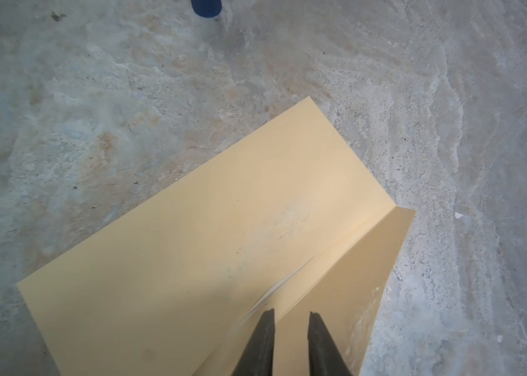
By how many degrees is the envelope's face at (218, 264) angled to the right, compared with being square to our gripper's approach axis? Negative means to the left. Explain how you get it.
Normal (right, down, forward): [0.00, -0.32, -0.95]
Fingers: [0.10, -0.40, 0.91]
Result: 9
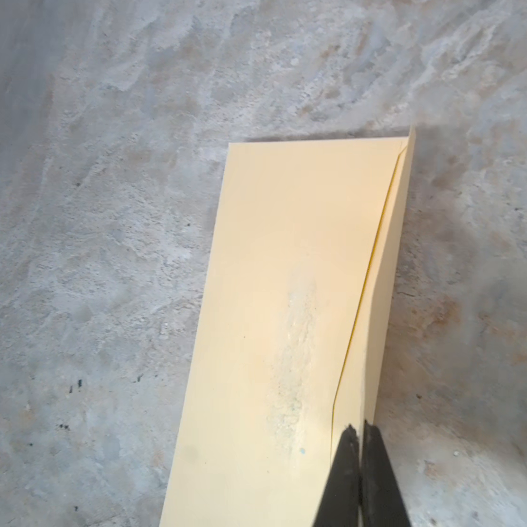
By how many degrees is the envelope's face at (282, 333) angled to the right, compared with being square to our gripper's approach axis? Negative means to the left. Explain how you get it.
Normal (right, down, forward): [-0.58, -0.14, -0.80]
Fingers: [0.25, -0.45, 0.86]
Result: -23
